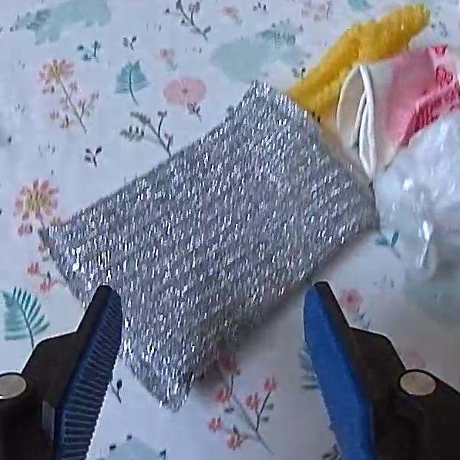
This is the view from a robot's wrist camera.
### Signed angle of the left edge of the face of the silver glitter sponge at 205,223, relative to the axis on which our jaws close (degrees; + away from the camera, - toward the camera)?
-1

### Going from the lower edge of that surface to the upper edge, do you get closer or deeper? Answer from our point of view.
deeper

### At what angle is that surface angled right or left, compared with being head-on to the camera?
1 degree right

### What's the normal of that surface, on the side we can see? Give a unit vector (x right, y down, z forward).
x=0.06, y=-0.54, z=-0.84

